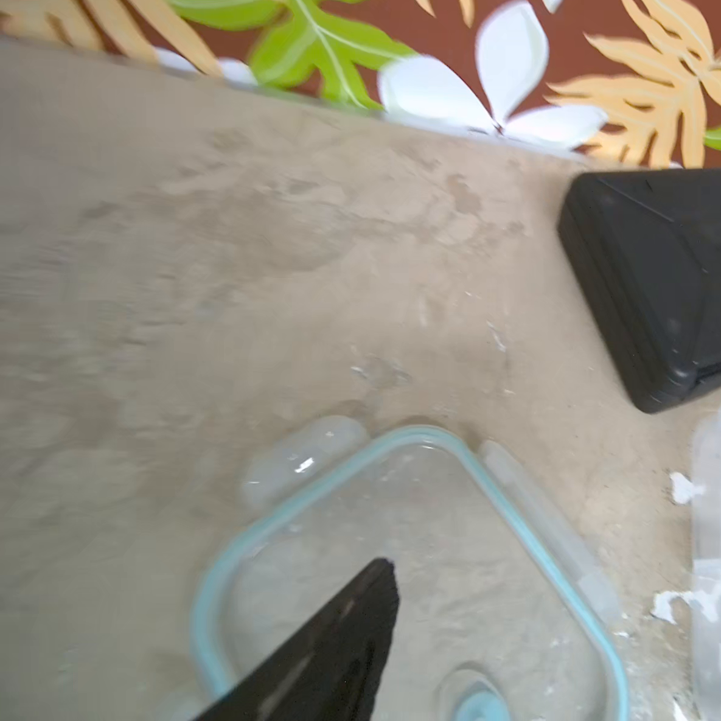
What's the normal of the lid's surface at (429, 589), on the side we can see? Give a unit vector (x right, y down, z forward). [-0.13, -0.47, -0.87]
